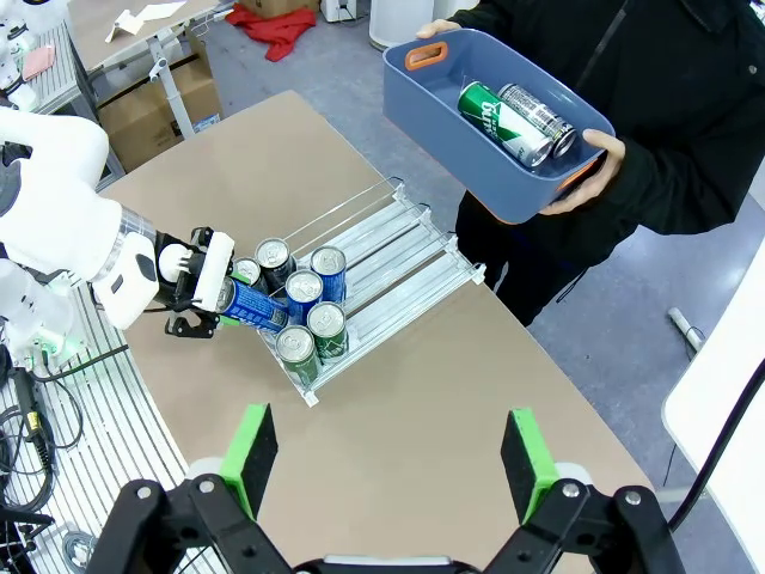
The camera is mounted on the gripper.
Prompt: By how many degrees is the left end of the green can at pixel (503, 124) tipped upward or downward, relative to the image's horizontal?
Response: Upward by 40 degrees.

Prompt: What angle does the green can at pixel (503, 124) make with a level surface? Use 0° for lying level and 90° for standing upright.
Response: 2 degrees.

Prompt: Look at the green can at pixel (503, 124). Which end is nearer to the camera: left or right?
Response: The right end.

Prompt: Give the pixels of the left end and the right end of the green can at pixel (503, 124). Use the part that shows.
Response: (462, 90) and (544, 159)

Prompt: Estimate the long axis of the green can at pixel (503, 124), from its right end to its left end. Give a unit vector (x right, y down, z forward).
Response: (-0.62, -0.73, 0.29)

